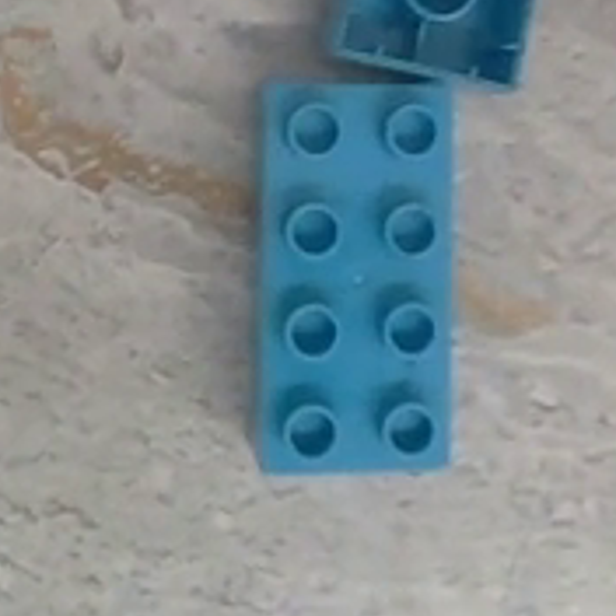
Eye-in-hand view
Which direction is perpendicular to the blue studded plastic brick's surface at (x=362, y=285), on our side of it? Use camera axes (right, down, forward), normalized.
x=0.13, y=0.14, z=-0.98
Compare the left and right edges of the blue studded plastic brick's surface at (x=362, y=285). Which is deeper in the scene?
right
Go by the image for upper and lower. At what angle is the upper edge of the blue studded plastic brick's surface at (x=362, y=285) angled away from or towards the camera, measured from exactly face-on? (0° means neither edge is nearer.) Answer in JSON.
{"direction": "towards", "degrees": 7}
